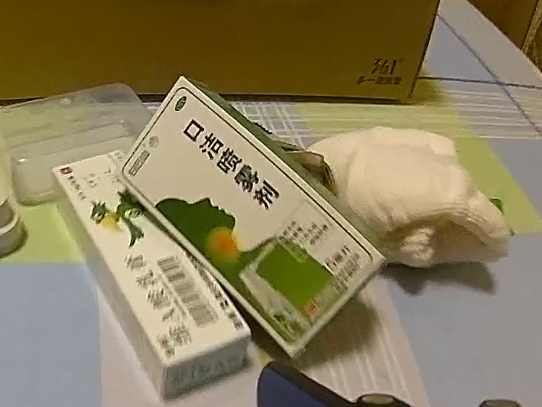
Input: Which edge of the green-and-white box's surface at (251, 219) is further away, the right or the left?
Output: Left.
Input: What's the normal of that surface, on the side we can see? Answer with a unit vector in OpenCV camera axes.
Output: [-0.26, 0.02, -0.96]
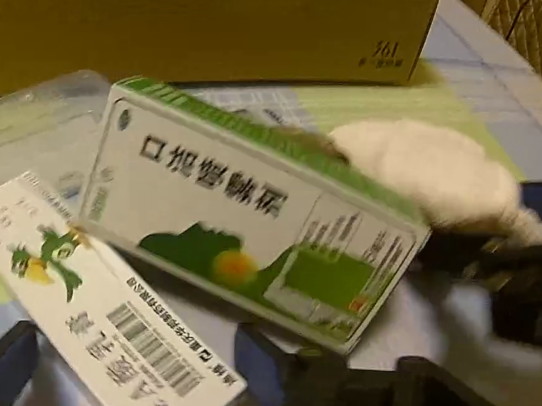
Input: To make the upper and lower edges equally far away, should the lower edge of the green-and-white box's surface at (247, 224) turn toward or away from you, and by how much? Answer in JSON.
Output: {"turn": "toward", "degrees": 20}
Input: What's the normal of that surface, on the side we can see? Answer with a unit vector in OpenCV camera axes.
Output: [-0.06, 0.30, -0.95]
